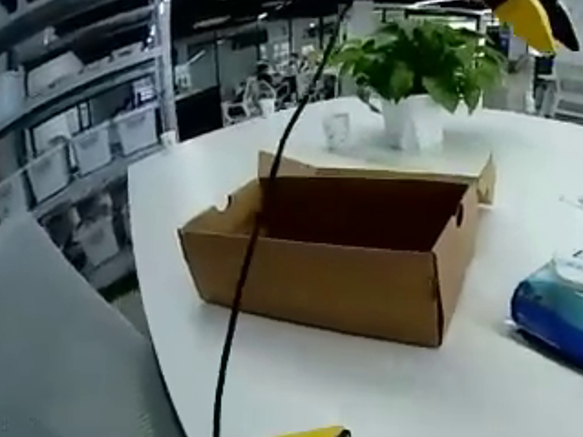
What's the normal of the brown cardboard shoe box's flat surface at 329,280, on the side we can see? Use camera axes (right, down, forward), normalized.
x=-0.55, y=0.42, z=-0.72

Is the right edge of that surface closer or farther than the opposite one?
Closer

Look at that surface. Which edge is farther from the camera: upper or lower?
The lower edge

